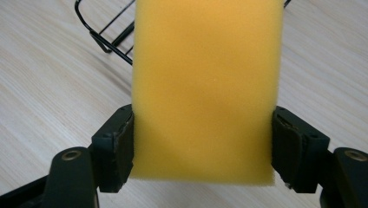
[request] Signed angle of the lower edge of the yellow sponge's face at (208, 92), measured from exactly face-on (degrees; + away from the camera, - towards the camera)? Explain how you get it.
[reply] Normal (right, down, forward): x=-0.05, y=0.06, z=-1.00
Result: 0
